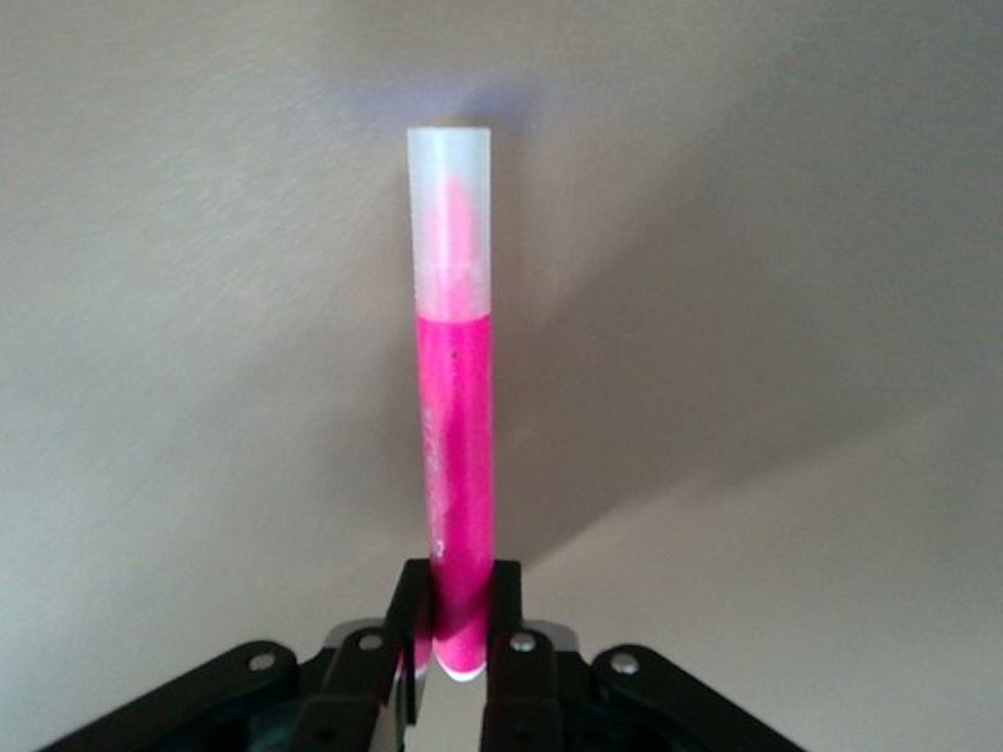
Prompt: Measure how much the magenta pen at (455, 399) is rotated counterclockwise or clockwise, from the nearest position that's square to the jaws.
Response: 0 degrees

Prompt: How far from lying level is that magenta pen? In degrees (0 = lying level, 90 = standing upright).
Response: 6 degrees

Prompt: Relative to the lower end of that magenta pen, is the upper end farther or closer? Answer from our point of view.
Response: closer

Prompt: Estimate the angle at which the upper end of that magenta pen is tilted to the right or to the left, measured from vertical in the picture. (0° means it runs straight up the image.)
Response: 2 degrees left

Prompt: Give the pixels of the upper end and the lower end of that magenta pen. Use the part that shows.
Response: (443, 127) and (467, 679)

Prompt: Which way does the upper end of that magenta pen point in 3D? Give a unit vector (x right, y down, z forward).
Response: [-0.01, -0.95, -0.32]

